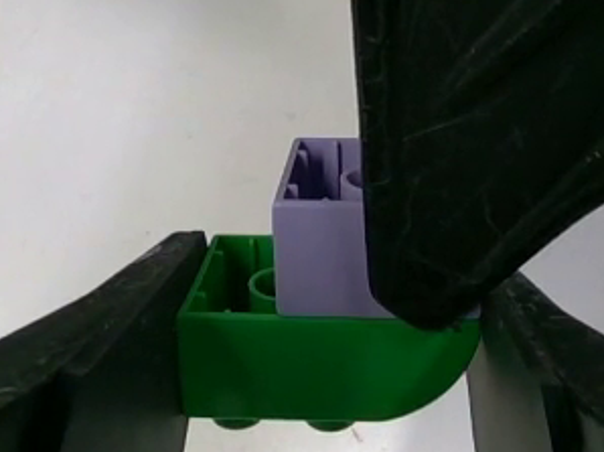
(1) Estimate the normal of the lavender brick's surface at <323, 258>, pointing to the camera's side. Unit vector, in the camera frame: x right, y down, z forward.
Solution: (-0.18, 0.36, -0.92)
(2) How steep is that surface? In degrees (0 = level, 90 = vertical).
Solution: 38 degrees
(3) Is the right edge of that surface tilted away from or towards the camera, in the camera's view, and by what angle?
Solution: towards by 10 degrees
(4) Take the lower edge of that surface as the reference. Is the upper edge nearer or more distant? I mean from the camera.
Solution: nearer
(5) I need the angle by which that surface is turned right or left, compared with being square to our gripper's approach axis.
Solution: left by 7 degrees
